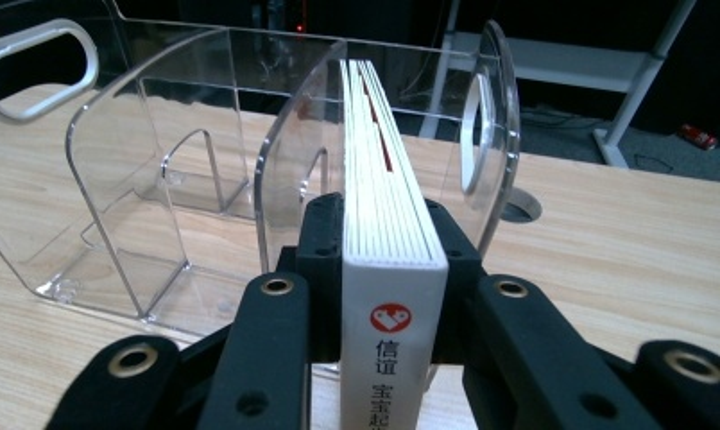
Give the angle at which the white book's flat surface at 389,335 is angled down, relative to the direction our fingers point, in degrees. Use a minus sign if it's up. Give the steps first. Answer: Normal (right, down, forward): (0.05, 0.43, -0.90)
Fingers: (-0.05, -0.29, 0.95)
Result: 8
